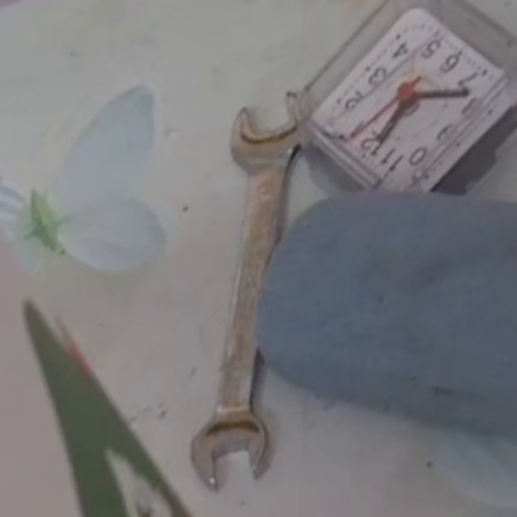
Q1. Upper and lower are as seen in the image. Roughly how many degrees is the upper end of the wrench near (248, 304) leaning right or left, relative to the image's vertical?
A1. 7 degrees right

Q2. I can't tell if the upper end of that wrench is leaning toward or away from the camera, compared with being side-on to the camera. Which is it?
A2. away from the camera

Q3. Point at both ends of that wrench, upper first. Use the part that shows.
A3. (275, 92) and (225, 491)

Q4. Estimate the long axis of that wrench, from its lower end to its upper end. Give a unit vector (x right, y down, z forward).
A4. x=0.08, y=-0.75, z=0.66

